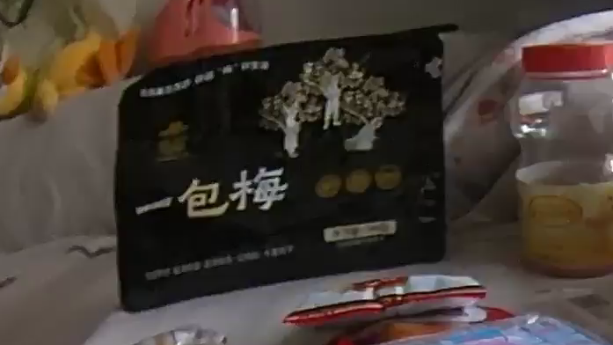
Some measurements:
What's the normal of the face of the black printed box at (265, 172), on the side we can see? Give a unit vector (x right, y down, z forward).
[-0.13, -0.21, -0.97]

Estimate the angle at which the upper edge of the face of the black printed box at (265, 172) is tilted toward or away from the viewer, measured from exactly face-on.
12° away

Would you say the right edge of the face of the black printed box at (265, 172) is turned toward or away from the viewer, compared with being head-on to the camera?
Toward

